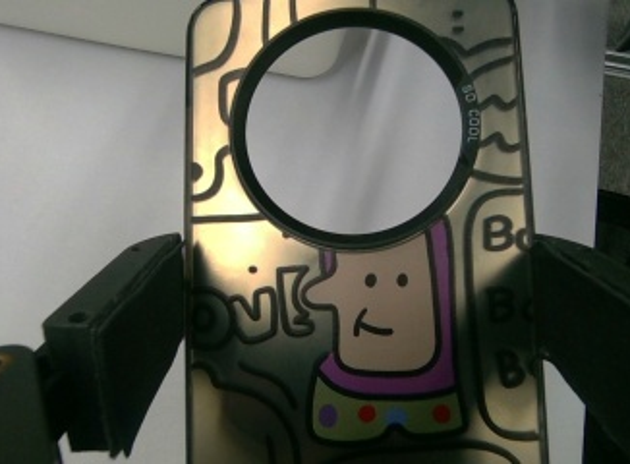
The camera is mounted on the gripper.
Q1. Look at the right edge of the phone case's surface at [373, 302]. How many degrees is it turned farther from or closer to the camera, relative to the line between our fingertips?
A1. Closer by 3°.

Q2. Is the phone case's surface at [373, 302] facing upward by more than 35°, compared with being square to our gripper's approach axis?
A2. No.

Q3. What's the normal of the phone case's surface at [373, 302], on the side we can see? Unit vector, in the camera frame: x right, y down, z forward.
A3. (-0.05, -0.13, -0.99)

